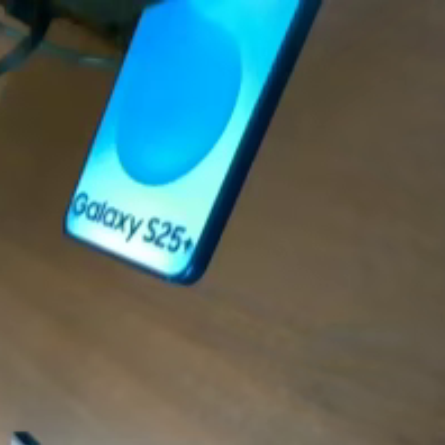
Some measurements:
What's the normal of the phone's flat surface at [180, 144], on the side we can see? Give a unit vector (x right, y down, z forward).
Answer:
x=-0.59, y=-0.30, z=-0.75
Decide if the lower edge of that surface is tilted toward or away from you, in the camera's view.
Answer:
Toward
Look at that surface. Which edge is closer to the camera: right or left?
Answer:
Right
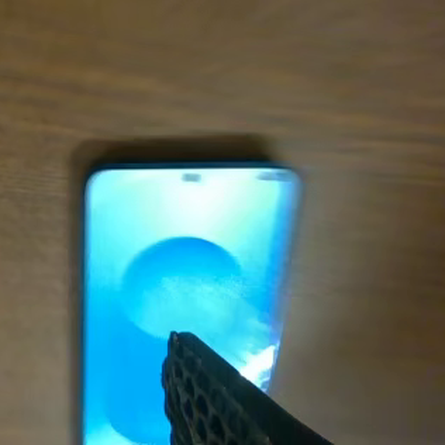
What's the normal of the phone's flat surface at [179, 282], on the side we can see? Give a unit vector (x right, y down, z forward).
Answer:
x=0.31, y=0.41, z=-0.86
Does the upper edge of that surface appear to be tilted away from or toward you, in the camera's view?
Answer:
Toward
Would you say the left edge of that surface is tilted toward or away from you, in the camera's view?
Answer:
Toward
